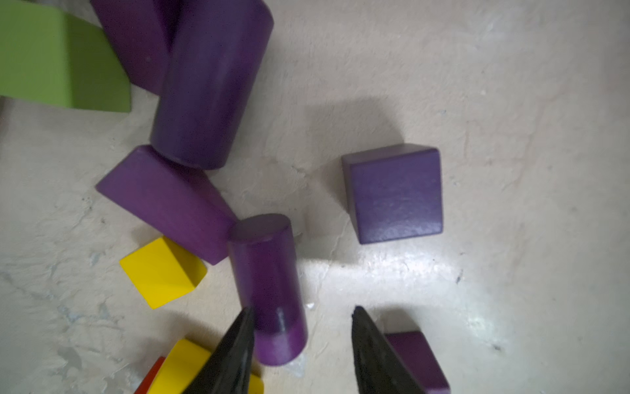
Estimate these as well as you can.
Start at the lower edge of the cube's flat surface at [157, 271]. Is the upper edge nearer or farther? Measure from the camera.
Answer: nearer
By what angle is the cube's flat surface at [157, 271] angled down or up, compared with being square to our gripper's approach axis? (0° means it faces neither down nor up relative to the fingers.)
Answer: 12° up
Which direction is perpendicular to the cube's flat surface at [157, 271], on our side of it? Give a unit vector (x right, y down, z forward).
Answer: [-0.01, 0.28, -0.96]
